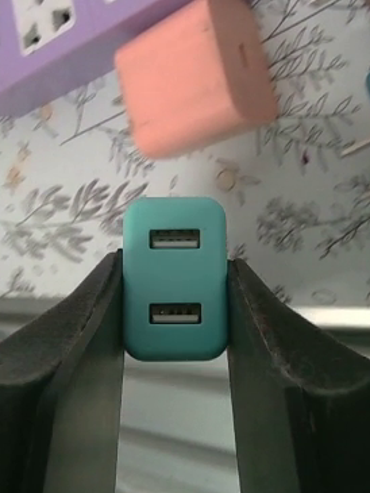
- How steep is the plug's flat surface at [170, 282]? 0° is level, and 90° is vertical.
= 46°.
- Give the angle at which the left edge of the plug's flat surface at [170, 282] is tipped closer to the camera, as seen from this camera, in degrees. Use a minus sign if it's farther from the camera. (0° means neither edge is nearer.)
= 4
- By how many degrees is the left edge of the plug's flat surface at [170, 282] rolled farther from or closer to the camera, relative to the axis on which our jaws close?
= 5° closer.
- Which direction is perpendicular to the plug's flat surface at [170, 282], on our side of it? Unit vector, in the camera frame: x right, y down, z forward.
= x=0.09, y=-0.04, z=-0.99
